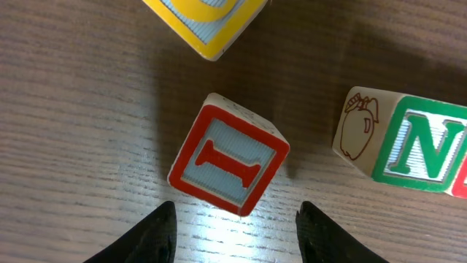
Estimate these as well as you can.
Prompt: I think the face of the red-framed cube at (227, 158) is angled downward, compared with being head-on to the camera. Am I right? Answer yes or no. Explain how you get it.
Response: Normal (right, down, forward): [0.04, 0.26, -0.97]
Result: Yes

